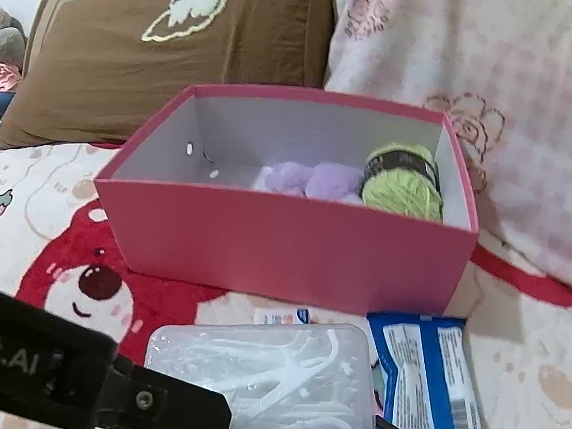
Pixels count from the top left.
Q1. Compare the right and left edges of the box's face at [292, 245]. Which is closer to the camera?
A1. The right edge

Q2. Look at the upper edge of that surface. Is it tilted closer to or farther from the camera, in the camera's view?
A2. Closer to the camera

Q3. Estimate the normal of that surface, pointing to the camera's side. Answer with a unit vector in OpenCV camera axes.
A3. [-0.21, 0.61, -0.76]

